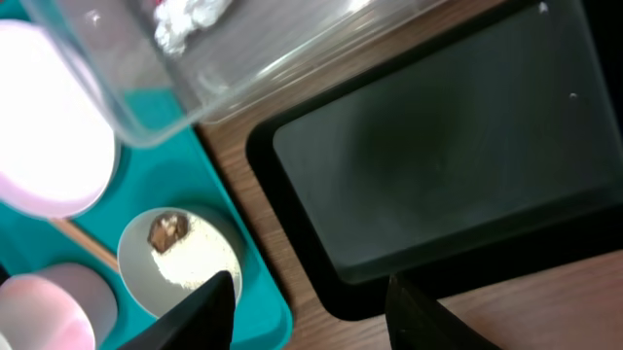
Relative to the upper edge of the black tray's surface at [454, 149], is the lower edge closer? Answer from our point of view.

no

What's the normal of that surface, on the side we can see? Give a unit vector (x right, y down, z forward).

[-0.17, 0.26, -0.95]

